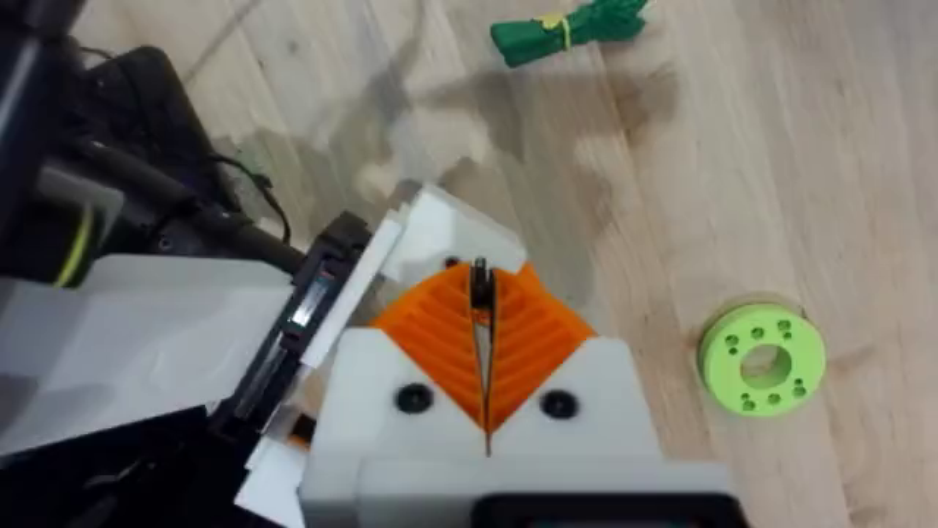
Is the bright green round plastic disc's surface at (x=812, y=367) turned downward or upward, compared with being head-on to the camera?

Down.

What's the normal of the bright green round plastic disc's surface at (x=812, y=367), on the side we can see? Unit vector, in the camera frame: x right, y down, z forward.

(-0.05, 0.27, -0.96)

